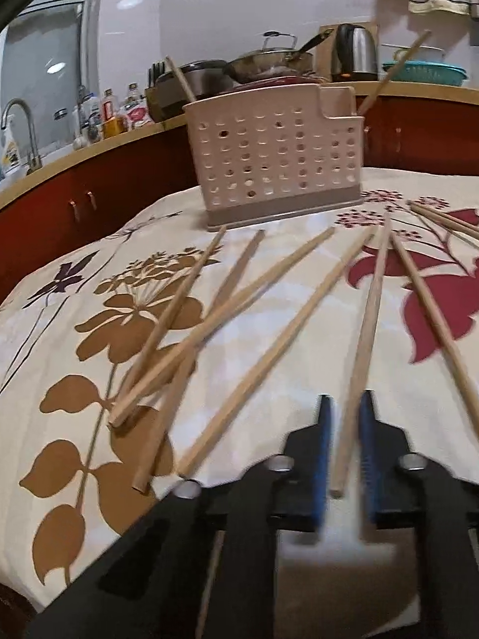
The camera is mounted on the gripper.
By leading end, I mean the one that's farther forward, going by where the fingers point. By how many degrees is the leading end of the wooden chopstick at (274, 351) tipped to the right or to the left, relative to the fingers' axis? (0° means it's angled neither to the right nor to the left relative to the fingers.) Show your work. Ends: upper (372, 229); lower (182, 477)
Axis, lower to upper (right, down, forward): [0.59, -0.61, 0.52]
Fingers: [0.32, -0.23, 0.92]
Result: To the right by 26 degrees
